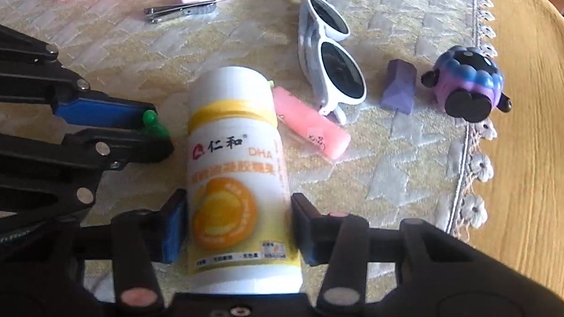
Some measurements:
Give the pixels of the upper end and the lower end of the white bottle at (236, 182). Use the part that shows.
(228, 66) and (244, 297)
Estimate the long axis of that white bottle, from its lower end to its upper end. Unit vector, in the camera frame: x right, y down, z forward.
[-0.13, -0.85, 0.52]
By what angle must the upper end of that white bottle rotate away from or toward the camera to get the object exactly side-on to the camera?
turn it 32° toward the camera
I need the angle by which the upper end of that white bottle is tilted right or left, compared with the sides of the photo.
4° left
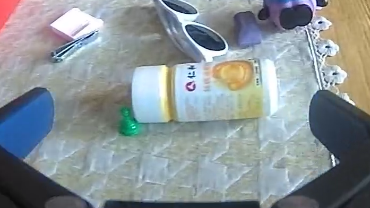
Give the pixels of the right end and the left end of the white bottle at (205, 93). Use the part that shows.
(277, 86) and (132, 97)
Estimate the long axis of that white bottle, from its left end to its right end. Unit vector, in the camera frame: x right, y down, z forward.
[0.99, -0.06, -0.14]
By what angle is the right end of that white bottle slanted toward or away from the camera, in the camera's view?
5° toward
